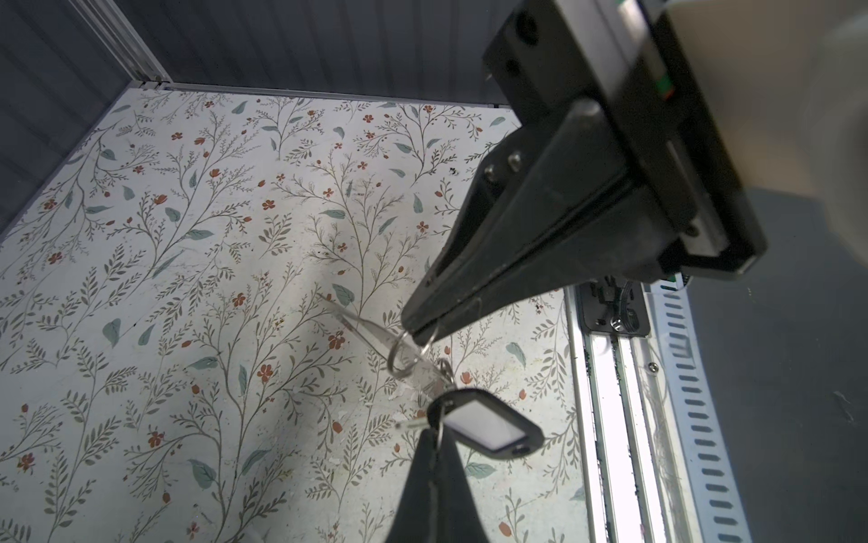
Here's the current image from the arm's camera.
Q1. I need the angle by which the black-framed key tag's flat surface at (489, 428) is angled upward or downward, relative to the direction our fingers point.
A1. 8 degrees downward

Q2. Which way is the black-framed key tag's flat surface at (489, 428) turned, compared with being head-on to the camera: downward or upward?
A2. downward

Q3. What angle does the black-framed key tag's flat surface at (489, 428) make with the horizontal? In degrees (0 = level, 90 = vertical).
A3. 62 degrees

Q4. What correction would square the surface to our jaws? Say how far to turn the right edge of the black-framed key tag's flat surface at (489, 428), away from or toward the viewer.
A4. turn it 2 degrees toward the viewer

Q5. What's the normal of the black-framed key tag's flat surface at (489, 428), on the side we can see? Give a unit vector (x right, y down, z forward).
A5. (0.04, 0.56, -0.82)

